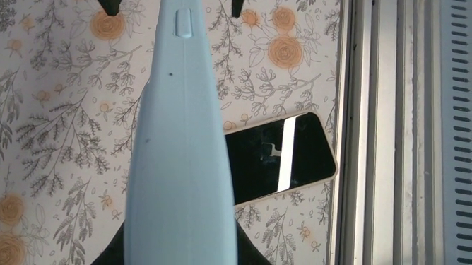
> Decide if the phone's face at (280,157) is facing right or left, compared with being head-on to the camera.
right
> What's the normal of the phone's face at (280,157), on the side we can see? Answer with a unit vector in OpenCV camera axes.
(0.21, -0.07, -0.98)
